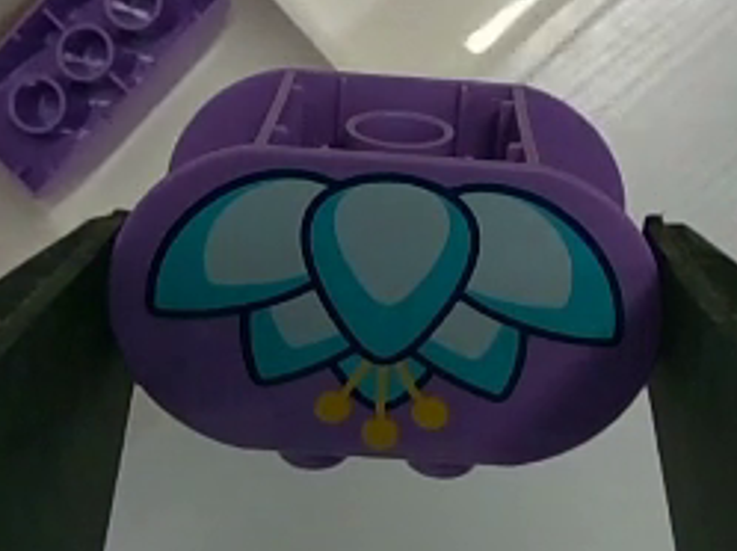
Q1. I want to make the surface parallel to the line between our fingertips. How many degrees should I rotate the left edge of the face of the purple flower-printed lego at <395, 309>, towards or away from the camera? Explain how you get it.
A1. Normal (right, down, forward): (-0.06, 0.43, -0.90)
Line between the fingertips: (1.00, 0.00, -0.06)
Result: 0°

